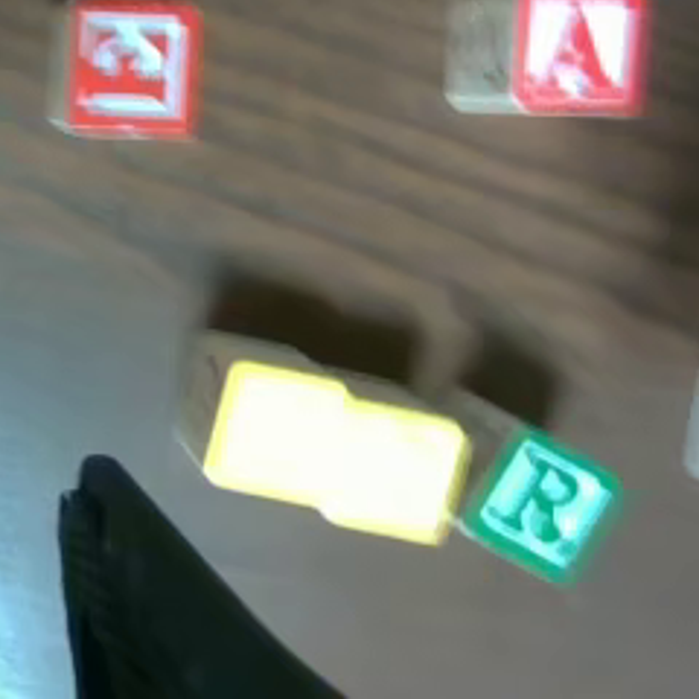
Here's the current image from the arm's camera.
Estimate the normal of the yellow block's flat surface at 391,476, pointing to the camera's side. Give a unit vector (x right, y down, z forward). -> (0.41, 0.25, -0.88)
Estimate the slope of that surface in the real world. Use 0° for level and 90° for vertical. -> 0 degrees
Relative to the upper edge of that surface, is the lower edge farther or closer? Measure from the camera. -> farther
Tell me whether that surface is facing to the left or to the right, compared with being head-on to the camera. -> right
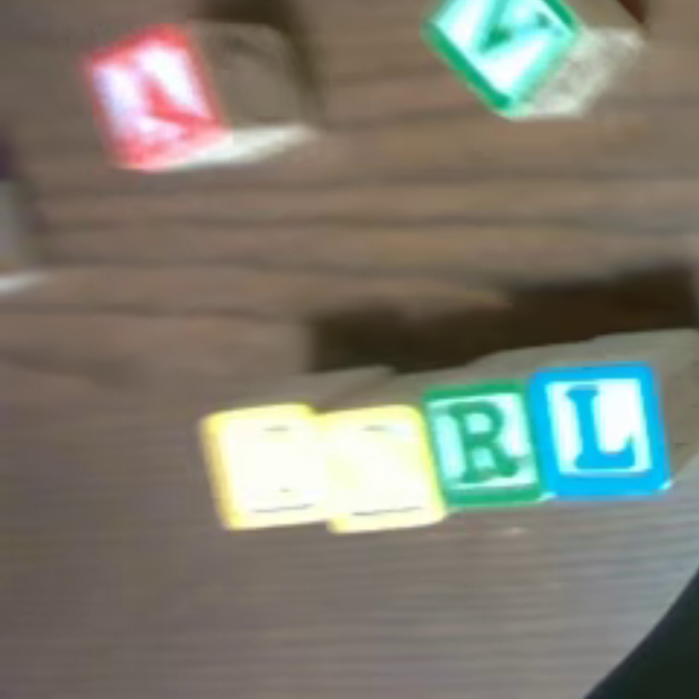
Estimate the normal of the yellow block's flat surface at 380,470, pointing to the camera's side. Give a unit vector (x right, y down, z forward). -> (-0.66, 0.24, -0.72)
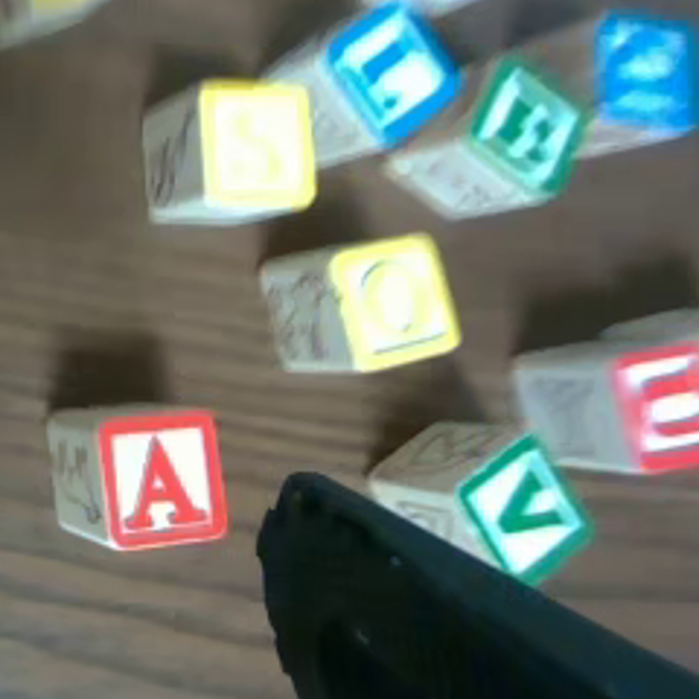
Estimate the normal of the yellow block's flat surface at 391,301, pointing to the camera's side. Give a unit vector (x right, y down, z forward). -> (0.63, -0.02, -0.78)
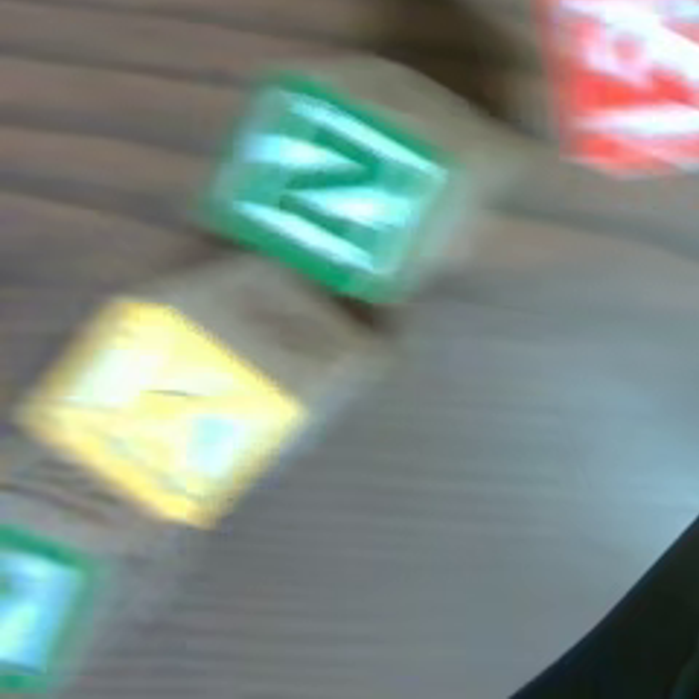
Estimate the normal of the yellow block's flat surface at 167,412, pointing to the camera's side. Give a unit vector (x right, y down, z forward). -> (-0.44, 0.33, -0.83)
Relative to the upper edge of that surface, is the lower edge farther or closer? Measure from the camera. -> farther
